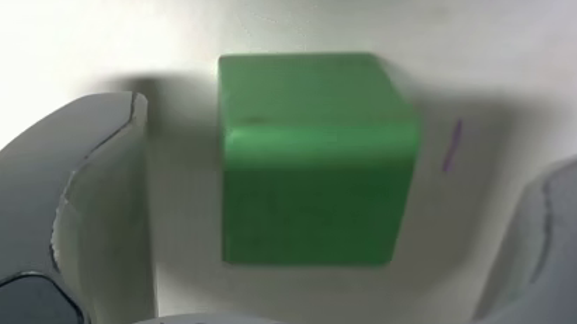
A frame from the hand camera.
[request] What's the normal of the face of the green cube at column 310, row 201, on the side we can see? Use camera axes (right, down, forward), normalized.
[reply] [0.13, 0.55, -0.83]
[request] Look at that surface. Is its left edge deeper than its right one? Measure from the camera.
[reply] No.
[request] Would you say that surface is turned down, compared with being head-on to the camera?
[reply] Yes.
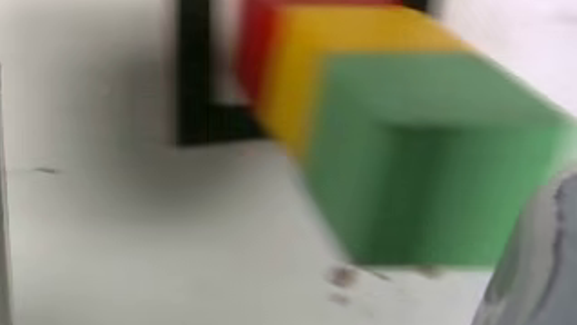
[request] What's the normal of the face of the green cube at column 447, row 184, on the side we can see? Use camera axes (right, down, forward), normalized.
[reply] [0.22, 0.45, -0.86]
